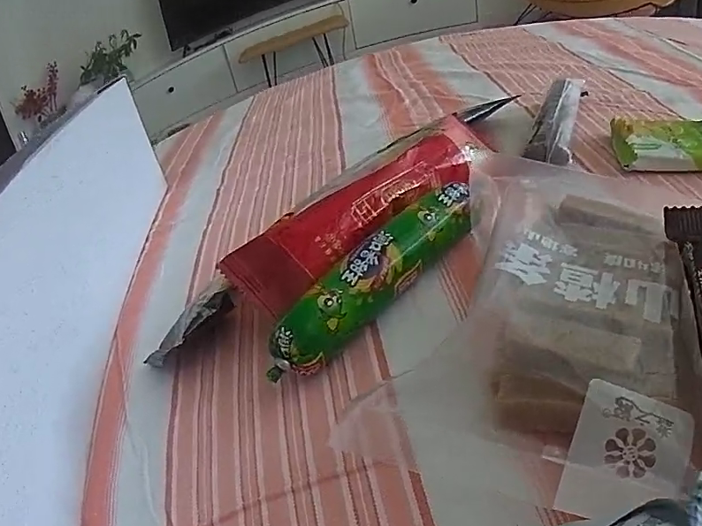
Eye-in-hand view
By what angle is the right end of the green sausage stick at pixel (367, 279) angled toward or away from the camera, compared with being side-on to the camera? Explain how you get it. Ends: right (473, 191); left (269, 378)
Axis, left to right (right, down, forward): [0.69, -0.60, 0.40]
Result: 25° away
